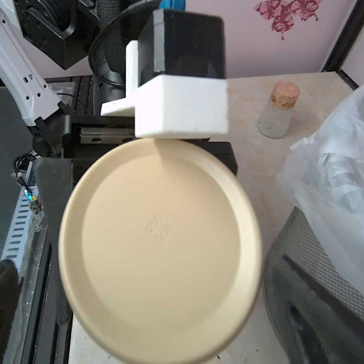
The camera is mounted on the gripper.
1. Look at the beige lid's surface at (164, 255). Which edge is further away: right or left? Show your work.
Normal (right, down, forward): x=0.25, y=-0.35, z=-0.90
Result: the right edge
